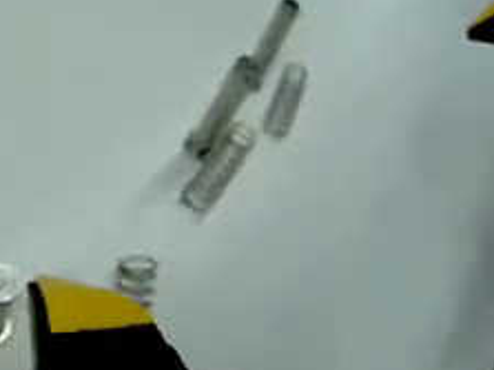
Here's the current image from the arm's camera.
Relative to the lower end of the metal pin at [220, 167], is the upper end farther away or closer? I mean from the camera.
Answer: Farther away
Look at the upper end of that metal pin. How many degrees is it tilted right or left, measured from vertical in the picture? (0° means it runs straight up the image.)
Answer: Right by 35 degrees
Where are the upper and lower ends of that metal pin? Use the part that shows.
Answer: [247, 125] and [190, 208]
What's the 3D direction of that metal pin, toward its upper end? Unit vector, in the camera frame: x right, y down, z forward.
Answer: [0.39, -0.63, 0.68]
